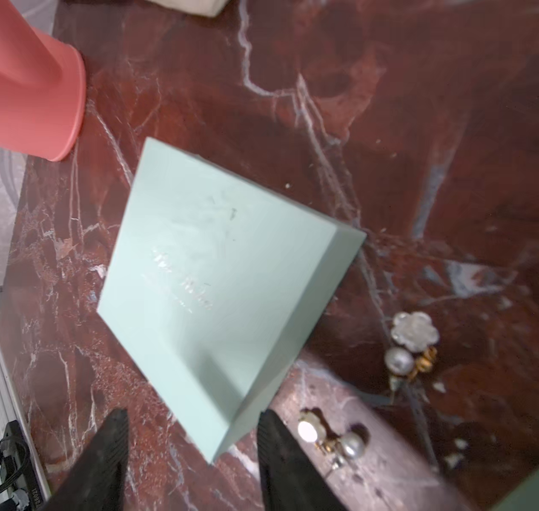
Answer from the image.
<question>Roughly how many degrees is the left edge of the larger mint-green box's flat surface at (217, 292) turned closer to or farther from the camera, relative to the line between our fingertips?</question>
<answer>41 degrees farther.</answer>
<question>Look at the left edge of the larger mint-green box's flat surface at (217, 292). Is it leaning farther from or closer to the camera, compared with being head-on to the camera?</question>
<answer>Farther.</answer>
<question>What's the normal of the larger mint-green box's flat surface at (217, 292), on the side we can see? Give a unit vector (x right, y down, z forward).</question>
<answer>(-0.44, -0.01, -0.90)</answer>
